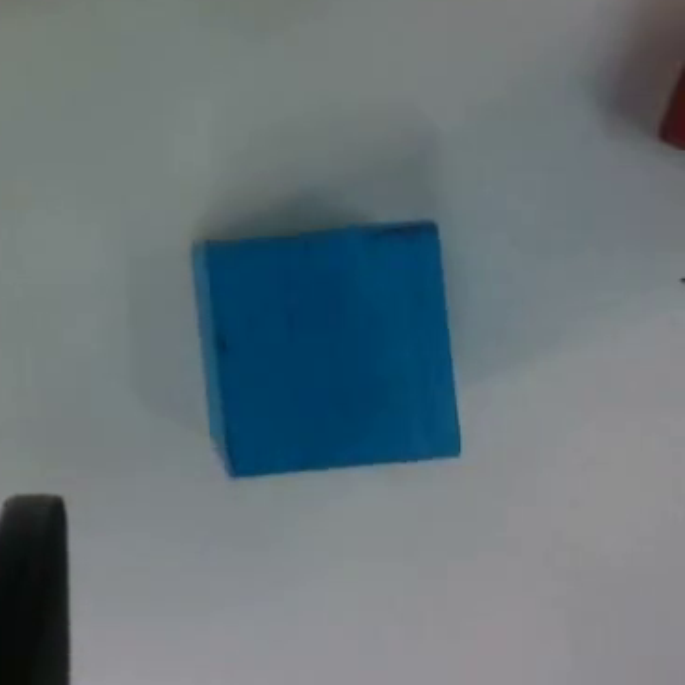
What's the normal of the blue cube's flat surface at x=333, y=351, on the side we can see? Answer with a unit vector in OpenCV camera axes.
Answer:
(0.15, 0.07, -0.99)
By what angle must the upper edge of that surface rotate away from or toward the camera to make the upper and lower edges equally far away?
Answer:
turn it 5° away from the camera
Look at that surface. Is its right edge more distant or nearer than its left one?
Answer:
more distant
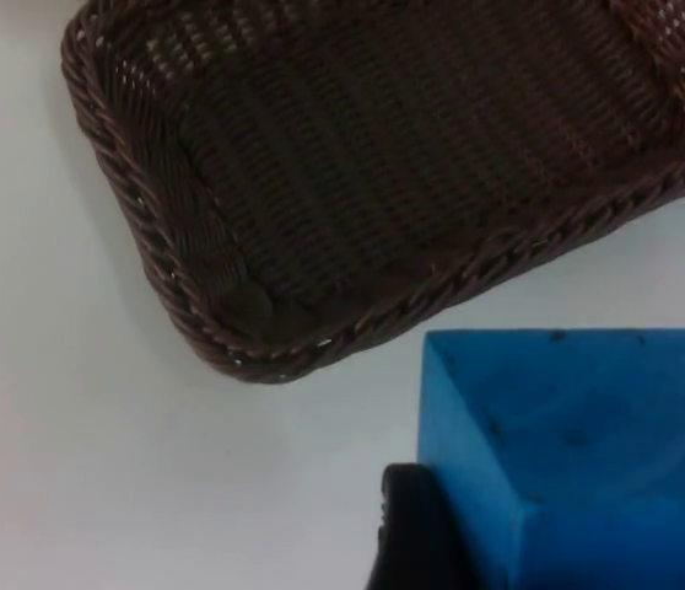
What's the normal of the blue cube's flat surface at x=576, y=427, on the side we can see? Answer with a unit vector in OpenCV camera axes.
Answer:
(-0.06, -0.93, -0.36)
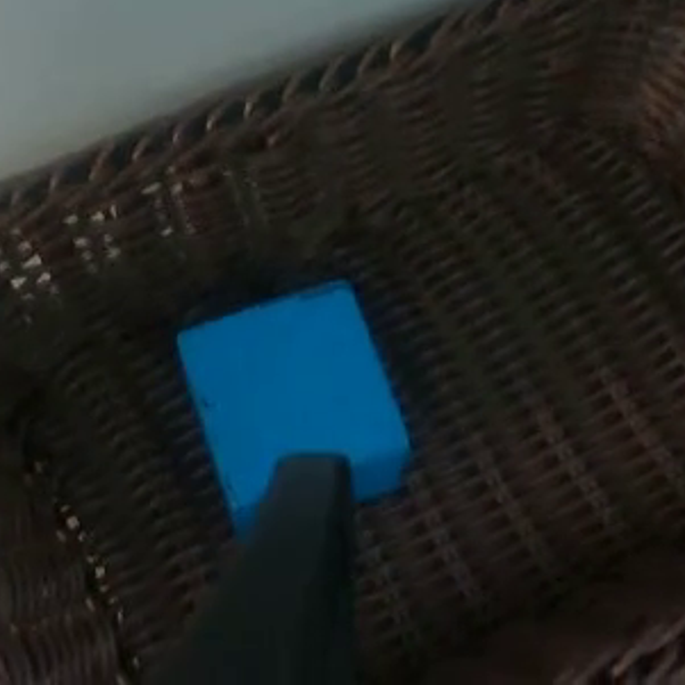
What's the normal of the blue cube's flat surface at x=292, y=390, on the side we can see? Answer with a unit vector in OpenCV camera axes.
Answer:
(0.03, -0.32, -0.95)
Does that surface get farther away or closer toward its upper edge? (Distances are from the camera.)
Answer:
farther away
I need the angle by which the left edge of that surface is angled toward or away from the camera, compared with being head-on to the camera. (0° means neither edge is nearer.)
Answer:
0°
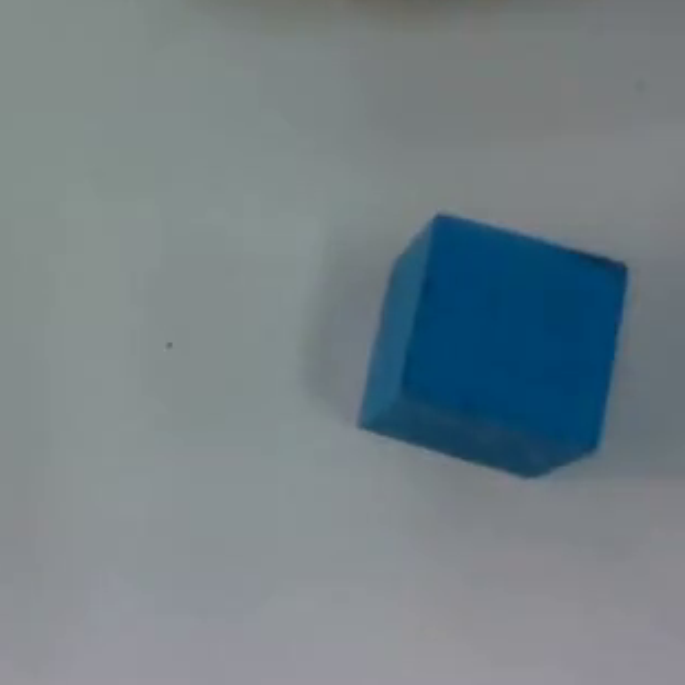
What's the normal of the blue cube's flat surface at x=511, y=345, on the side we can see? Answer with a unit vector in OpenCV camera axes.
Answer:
(0.17, -0.23, -0.96)
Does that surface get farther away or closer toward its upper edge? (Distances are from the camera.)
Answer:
farther away
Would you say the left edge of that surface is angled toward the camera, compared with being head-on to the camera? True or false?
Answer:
true
